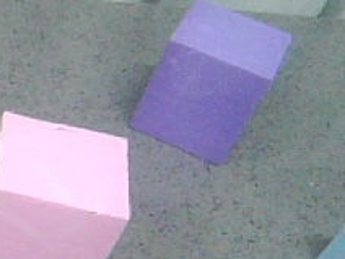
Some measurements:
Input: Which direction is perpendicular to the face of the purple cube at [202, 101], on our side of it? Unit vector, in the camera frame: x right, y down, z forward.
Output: (-0.24, 0.46, -0.86)
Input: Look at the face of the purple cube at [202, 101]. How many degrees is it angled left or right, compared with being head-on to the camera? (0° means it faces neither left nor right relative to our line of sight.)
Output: left by 14 deg
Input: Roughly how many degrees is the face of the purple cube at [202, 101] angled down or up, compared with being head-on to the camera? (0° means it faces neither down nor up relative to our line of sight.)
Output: down by 27 deg
